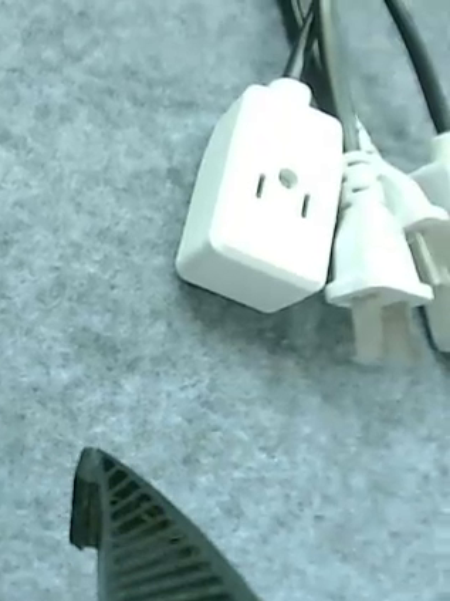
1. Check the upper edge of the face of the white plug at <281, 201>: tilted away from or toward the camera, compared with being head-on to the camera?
Away.
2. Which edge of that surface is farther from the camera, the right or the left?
Right.
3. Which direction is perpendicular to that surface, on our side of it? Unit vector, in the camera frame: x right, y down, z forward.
(0.50, -0.27, -0.82)
